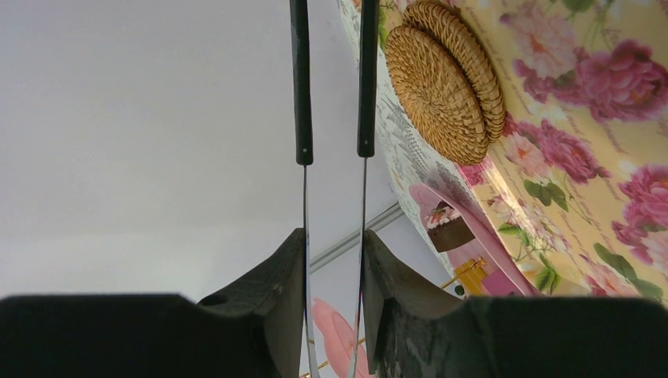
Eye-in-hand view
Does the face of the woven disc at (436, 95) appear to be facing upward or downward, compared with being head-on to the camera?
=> Downward.
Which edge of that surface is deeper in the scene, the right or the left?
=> The left edge.
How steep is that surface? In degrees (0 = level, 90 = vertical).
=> 4 degrees.
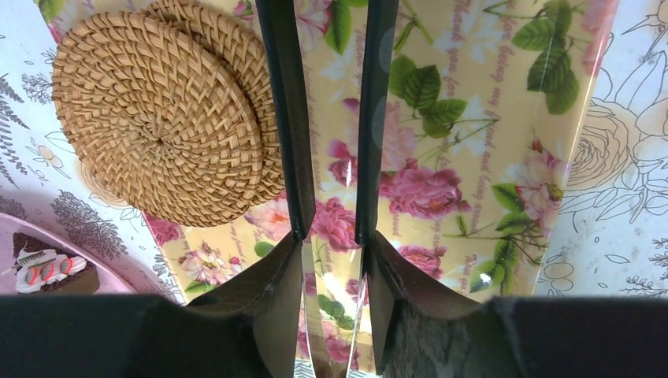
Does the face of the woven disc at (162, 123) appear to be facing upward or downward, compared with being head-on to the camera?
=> Downward.
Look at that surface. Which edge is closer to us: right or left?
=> The right edge.
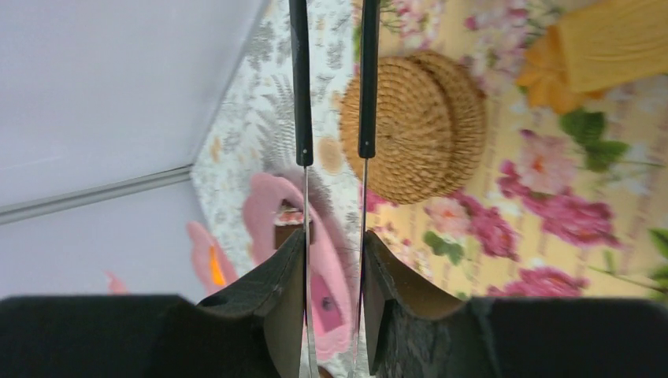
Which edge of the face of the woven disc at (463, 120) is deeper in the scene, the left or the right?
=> The left edge.
